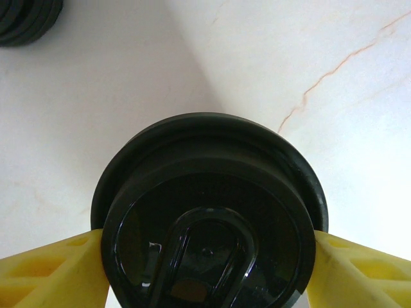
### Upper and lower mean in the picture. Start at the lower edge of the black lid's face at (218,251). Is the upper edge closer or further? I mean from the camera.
Closer.

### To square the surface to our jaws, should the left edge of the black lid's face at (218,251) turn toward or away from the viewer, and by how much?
0 degrees.

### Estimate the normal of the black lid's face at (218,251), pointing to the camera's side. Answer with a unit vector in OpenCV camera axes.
(-0.01, 0.27, -0.96)

